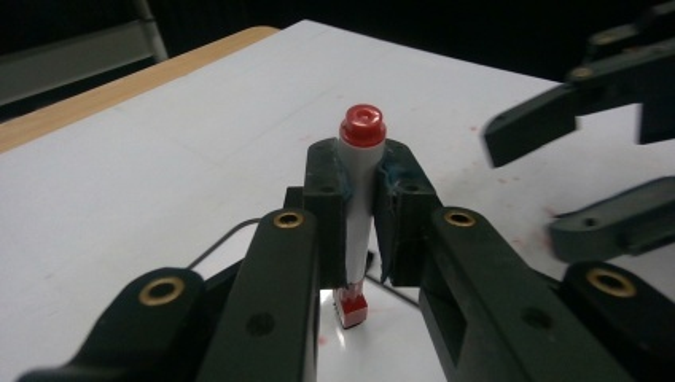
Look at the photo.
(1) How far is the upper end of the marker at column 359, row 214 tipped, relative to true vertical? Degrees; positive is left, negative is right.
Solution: -1
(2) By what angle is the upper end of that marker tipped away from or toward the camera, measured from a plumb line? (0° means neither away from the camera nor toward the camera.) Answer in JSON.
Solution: {"direction": "away", "degrees": 9}
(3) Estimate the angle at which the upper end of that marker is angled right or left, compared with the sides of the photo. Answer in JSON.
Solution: {"direction": "right", "degrees": 4}
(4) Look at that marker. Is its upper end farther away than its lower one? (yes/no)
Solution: no
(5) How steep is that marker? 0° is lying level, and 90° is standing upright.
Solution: 81 degrees
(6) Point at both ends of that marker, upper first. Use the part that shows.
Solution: column 366, row 105 and column 351, row 327
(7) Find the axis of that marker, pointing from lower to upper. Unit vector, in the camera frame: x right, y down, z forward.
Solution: (0.02, -0.82, -0.58)
